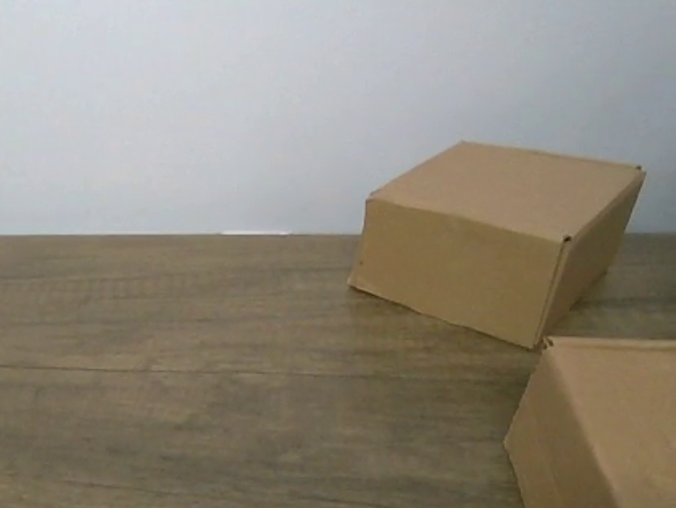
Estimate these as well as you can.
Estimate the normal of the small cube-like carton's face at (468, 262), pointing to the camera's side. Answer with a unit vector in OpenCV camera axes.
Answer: [-0.53, 0.37, -0.76]
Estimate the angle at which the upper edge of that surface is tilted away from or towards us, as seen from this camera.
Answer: Towards by 24°.
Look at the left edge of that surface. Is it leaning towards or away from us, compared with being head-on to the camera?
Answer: Away.
